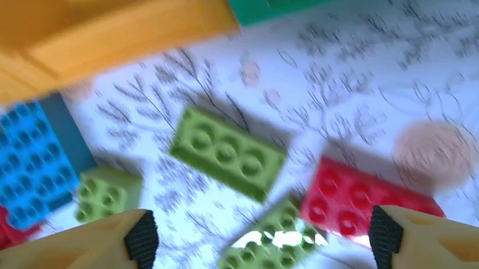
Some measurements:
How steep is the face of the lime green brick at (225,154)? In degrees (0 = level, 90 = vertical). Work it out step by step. Normal (right, down, forward): x=-0.23, y=0.13, z=-0.97
Up: x=-0.27, y=0.22, z=-0.94
Result: 6°
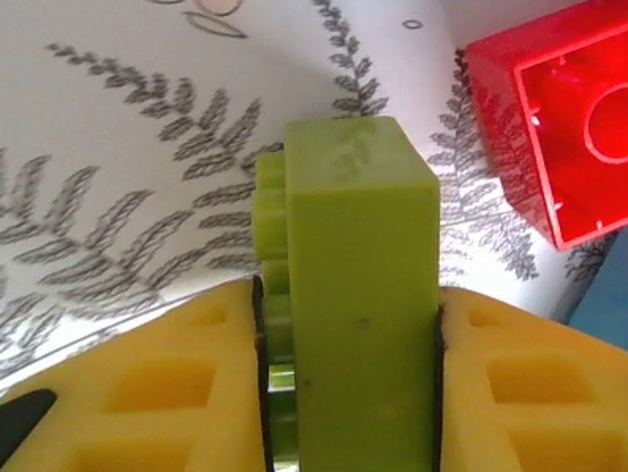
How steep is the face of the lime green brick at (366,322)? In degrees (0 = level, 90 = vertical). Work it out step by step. Normal (right, down, forward): x=0.06, y=0.41, z=-0.91
Up: x=0.12, y=0.43, z=-0.90
Result: 4°
